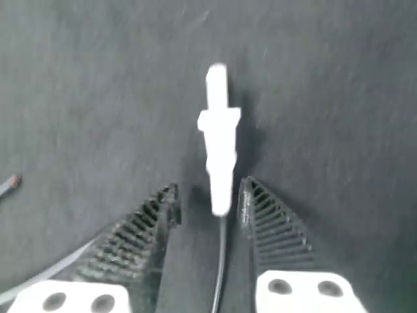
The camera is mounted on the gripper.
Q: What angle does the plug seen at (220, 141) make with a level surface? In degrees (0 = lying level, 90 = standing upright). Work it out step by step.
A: Ends: upper (216, 63); lower (224, 217)
Axis, lower to upper (right, down, forward): (-0.05, -1.00, -0.07)
Up: (-0.05, 0.11, -0.99)
Result: 3 degrees
